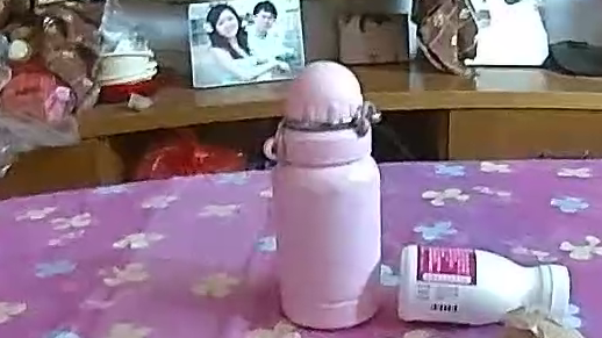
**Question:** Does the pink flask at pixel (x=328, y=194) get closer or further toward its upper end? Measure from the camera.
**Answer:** closer

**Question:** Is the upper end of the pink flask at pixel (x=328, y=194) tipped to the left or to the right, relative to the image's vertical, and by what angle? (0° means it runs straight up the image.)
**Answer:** 0°

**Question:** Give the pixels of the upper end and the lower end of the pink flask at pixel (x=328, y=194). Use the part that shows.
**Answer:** (x=328, y=62) and (x=330, y=328)

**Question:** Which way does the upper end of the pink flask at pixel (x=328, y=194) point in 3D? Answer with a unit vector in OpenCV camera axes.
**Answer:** (-0.02, -0.98, -0.20)

